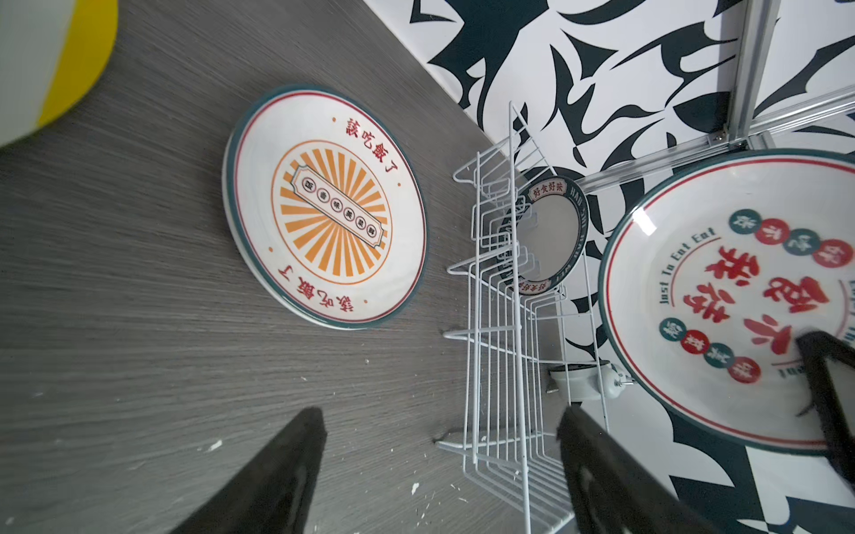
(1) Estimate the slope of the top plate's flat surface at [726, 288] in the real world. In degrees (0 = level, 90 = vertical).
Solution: 86°
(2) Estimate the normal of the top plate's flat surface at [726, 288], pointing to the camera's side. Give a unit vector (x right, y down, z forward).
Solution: x=-0.56, y=-0.02, z=-0.83
